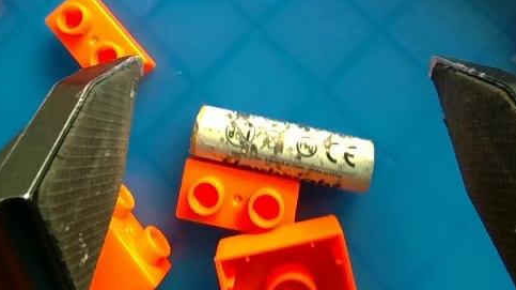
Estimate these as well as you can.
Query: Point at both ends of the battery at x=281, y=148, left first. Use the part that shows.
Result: x=194, y=126 and x=373, y=170
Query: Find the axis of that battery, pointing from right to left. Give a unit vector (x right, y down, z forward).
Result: x=-0.97, y=-0.23, z=0.04
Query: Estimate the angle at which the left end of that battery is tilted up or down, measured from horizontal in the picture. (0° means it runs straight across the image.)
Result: Up by 14°
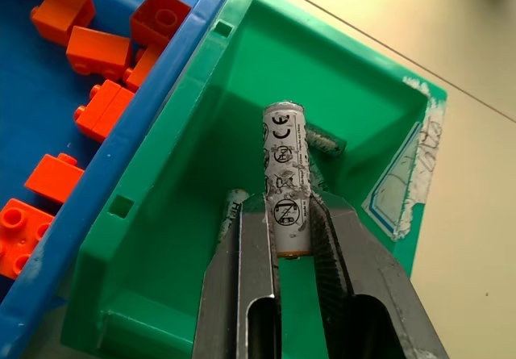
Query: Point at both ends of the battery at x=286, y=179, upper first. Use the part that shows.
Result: x=281, y=102 and x=292, y=256
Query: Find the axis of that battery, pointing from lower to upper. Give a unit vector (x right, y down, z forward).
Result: x=-0.01, y=-0.85, z=0.52
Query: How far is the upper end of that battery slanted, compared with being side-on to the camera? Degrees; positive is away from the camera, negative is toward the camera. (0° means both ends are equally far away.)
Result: 33
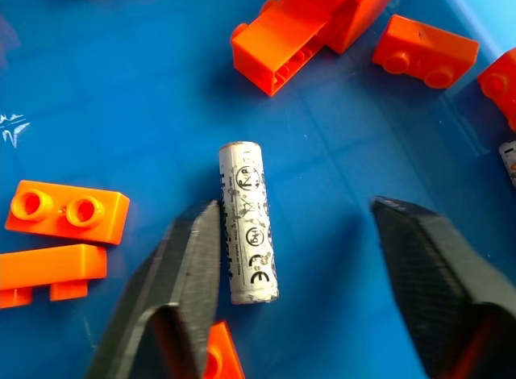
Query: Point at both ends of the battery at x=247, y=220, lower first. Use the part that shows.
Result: x=256, y=303 and x=239, y=141
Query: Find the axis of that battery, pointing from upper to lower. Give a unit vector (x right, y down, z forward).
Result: x=0.11, y=0.97, z=-0.19
